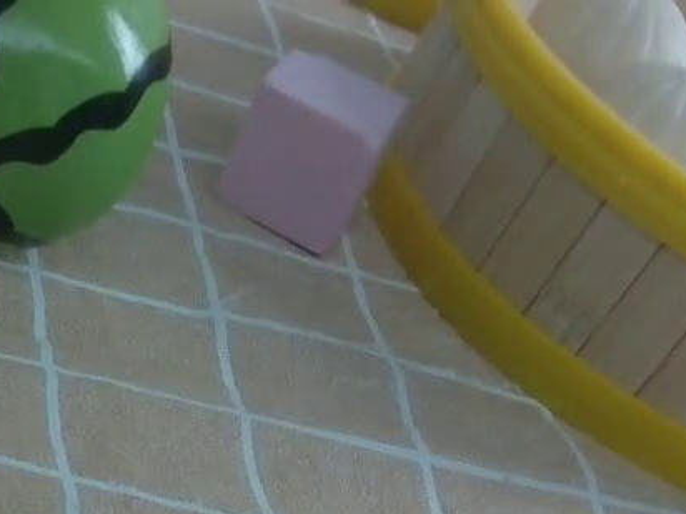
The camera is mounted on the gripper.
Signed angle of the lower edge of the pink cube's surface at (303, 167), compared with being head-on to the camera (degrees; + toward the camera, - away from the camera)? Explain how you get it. Normal (right, down, forward): [-0.21, 0.38, -0.90]
Result: -20
